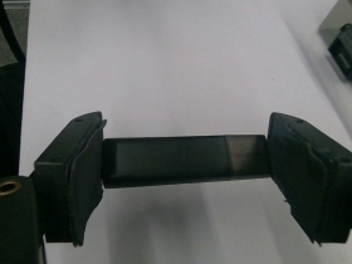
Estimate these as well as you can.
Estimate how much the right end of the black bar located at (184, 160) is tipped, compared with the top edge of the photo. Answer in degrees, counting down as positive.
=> -3
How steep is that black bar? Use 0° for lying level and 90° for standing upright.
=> 5 degrees
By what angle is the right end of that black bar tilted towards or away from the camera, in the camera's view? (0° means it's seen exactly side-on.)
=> 8 degrees away
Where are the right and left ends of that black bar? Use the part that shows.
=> (268, 155) and (102, 165)
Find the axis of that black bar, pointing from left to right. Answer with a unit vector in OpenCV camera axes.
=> (0.99, -0.05, 0.10)
